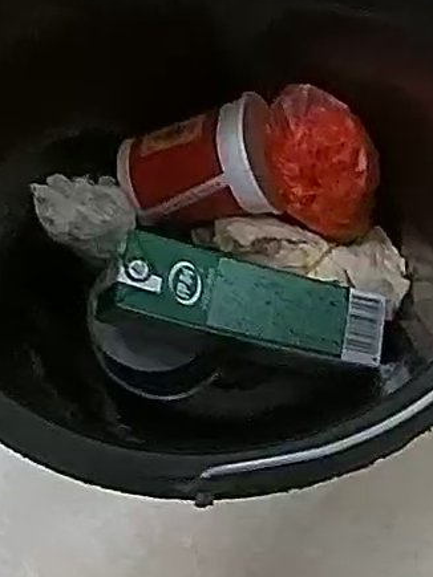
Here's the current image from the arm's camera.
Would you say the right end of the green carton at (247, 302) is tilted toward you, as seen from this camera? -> No
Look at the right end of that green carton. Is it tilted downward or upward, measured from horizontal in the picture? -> Down
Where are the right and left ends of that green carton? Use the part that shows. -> (386, 337) and (110, 260)
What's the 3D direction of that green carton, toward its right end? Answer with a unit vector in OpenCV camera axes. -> [0.92, 0.27, 0.27]
